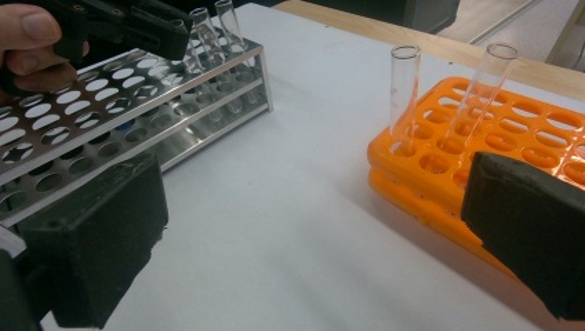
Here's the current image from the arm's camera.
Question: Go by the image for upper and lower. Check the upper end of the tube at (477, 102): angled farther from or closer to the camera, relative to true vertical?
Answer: Closer

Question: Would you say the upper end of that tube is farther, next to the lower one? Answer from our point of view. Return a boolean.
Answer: False

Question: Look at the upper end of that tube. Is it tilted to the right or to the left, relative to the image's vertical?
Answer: Right

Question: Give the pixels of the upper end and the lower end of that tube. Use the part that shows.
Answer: (506, 44) and (451, 153)

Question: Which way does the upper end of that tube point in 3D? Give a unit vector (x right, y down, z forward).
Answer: (-0.19, -0.48, -0.86)

